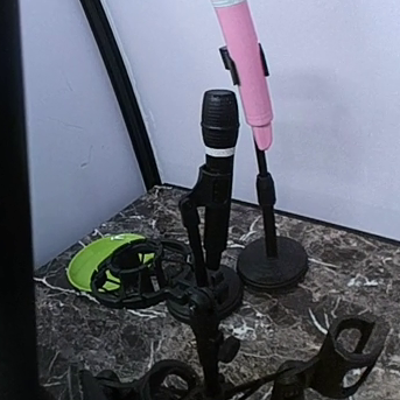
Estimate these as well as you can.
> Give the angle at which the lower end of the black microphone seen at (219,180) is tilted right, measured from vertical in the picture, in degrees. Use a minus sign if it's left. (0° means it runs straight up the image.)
-3
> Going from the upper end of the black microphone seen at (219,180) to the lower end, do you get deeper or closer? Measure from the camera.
deeper
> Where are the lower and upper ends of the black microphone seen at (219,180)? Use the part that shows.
(212,270) and (220,90)
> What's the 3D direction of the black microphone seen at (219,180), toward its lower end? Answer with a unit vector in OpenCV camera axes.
(-0.03, 0.89, 0.46)
